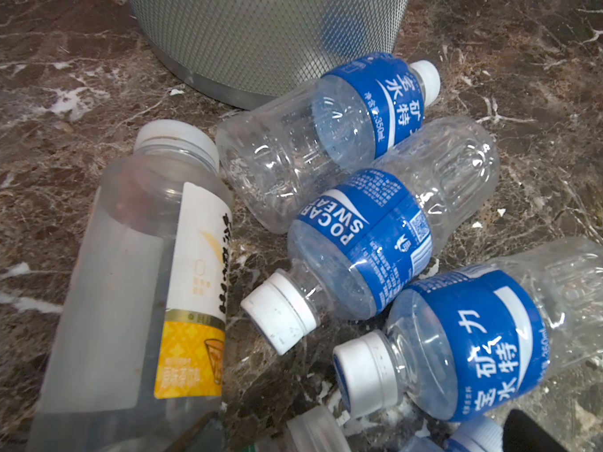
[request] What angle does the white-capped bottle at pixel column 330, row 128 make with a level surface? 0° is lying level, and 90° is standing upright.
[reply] 4 degrees
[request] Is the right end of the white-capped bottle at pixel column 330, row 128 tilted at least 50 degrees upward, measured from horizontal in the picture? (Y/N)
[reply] N
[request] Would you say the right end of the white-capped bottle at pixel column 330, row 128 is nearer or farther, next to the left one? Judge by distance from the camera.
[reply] farther
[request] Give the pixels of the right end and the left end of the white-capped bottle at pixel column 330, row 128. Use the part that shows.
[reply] column 435, row 65 and column 232, row 187
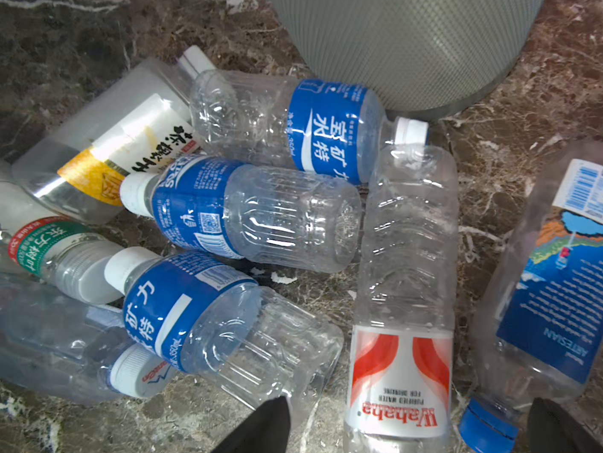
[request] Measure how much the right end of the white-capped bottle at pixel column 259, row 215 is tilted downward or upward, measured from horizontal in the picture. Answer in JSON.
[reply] {"direction": "down", "degrees": 11}
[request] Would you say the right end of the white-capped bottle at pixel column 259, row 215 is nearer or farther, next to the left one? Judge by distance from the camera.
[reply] nearer
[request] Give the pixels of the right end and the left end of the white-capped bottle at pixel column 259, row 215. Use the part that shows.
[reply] column 359, row 234 and column 120, row 189
